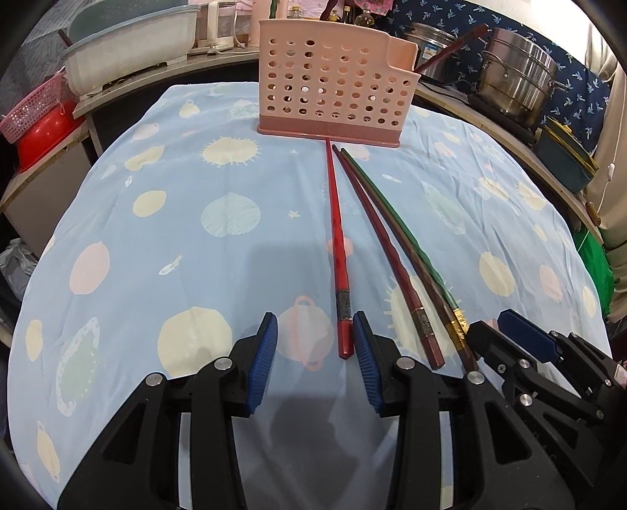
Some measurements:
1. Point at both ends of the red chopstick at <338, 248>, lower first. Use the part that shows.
<346, 358> and <327, 138>
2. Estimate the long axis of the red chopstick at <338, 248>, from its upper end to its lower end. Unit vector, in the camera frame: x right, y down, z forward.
(0.00, 0.79, -0.61)
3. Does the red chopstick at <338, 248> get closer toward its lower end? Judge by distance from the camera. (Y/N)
Y
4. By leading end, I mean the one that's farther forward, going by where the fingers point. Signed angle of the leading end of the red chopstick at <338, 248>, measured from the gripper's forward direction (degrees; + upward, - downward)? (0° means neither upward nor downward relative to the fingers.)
37
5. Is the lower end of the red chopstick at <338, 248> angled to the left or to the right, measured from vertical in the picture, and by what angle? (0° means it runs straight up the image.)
5° right
